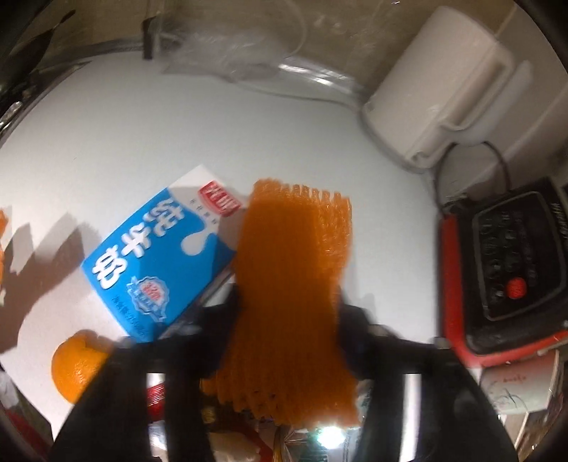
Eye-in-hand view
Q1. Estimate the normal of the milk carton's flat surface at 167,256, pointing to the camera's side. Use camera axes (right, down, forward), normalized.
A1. x=0.28, y=-0.42, z=-0.86

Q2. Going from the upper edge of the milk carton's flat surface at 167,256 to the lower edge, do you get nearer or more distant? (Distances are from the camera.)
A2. Nearer

